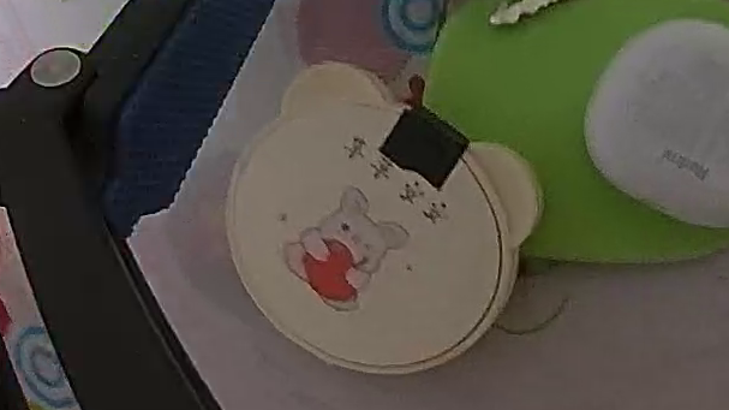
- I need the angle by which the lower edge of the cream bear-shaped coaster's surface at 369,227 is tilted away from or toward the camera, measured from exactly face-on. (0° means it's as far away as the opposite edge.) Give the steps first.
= Normal (right, down, forward): (-0.37, 0.11, -0.92)
Result: 9° away from the camera
